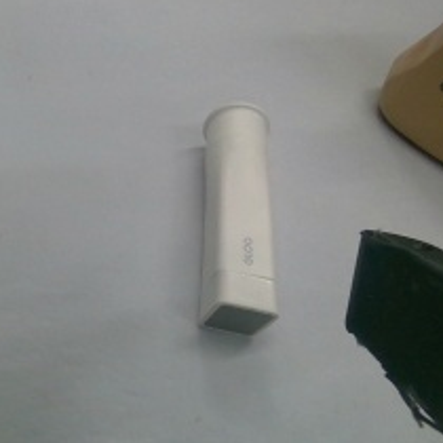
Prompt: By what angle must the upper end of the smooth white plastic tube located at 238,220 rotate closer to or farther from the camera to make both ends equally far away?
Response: turn it 40° closer to the camera

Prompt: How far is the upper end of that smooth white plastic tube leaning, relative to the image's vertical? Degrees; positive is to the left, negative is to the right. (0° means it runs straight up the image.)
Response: 0

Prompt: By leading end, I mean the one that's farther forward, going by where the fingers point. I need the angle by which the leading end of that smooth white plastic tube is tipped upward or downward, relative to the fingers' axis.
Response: 39° upward

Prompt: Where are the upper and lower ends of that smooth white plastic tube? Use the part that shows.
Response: 238,104 and 239,333

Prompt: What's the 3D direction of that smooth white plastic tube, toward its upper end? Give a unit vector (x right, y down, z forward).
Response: x=0.01, y=-0.80, z=0.60

